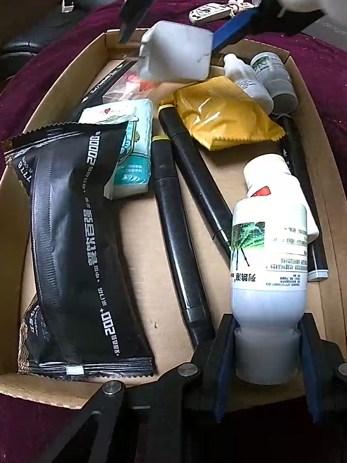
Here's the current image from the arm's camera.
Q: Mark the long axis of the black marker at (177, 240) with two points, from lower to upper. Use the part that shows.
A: (205, 344) and (159, 135)
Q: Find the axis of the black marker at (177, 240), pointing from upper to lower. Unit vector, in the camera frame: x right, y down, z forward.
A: (0.20, 0.91, -0.36)
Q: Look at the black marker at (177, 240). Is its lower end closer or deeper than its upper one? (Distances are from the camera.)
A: Closer
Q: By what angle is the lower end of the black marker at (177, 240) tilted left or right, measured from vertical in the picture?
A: Right by 12 deg
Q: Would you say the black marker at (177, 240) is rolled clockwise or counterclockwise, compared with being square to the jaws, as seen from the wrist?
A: Counterclockwise
